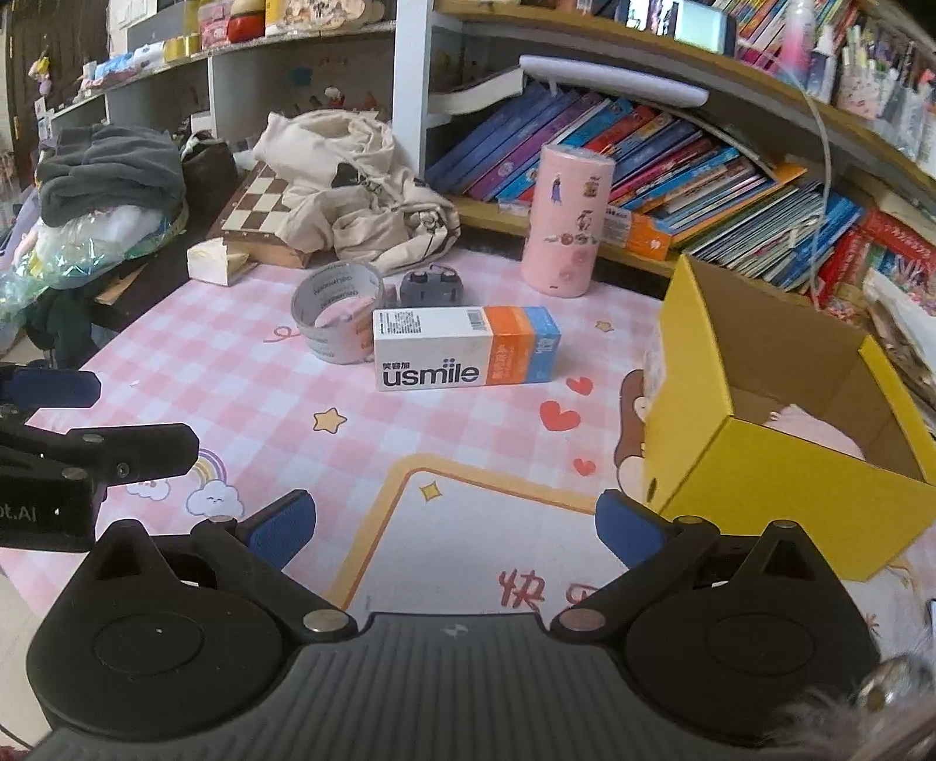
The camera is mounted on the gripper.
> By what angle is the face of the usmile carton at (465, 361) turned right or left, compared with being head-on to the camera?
13° right.
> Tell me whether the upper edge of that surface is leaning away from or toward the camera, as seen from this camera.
Toward.
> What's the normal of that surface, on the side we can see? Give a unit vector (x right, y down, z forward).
[0.18, 0.67, -0.72]
